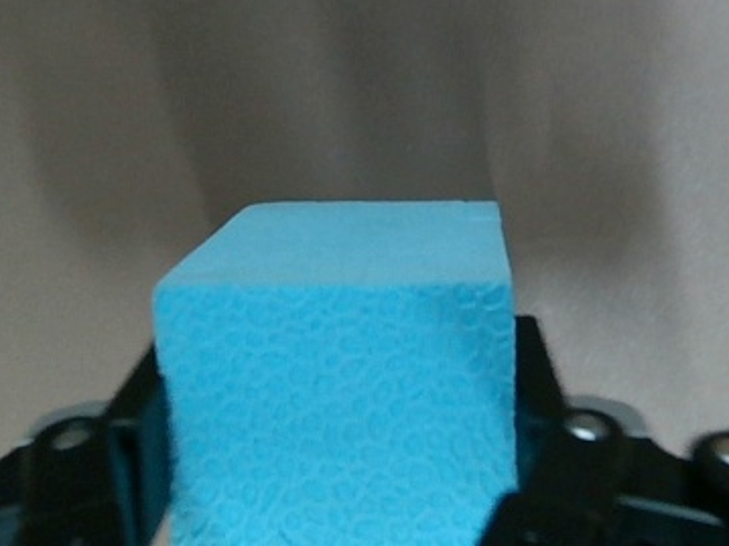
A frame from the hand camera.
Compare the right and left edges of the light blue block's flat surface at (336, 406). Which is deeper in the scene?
Left
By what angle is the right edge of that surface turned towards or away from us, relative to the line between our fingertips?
5 degrees towards
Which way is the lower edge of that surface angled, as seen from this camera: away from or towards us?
Away
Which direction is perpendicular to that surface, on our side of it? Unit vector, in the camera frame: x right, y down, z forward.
(-0.13, 0.31, -0.94)
